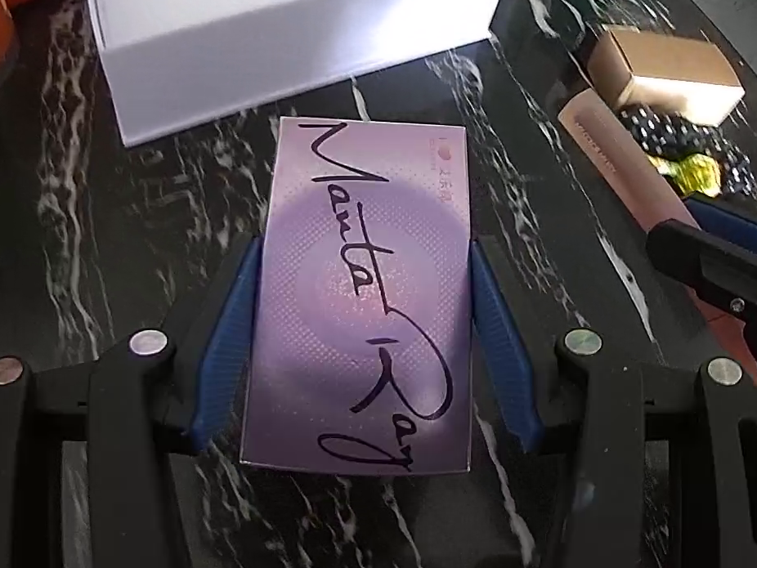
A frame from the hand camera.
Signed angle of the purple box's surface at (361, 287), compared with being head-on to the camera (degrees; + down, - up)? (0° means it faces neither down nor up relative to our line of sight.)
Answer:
-12
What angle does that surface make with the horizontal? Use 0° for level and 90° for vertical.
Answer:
10 degrees.
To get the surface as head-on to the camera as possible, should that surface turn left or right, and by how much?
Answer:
Turn it left by 2 degrees.
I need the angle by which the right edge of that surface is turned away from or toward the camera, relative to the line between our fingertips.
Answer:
Away from the camera by 1 degree.
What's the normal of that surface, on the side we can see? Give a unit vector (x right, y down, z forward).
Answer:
(0.07, -0.21, -0.98)
